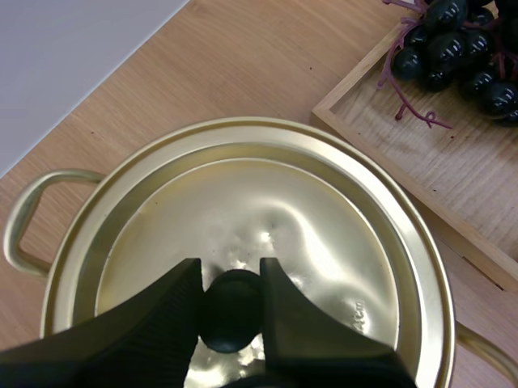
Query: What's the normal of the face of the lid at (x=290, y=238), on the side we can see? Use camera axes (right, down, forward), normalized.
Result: x=-0.14, y=-0.18, z=-0.97
